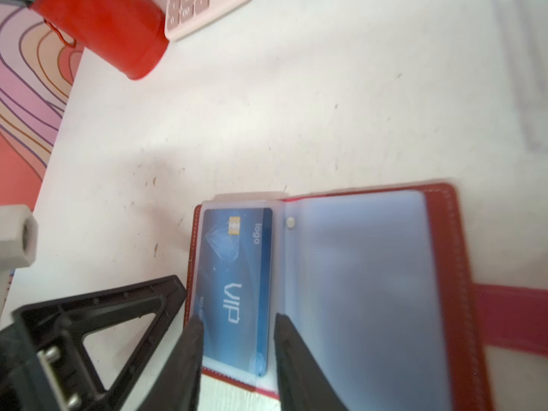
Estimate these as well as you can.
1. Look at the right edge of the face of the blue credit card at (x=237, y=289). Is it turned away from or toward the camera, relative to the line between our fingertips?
Toward
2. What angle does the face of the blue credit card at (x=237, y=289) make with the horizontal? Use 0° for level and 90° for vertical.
2°
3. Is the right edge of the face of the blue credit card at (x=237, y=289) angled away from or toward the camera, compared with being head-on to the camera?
Toward
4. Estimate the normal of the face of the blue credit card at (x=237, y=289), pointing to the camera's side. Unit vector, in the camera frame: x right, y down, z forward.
(-0.42, -0.19, -0.89)
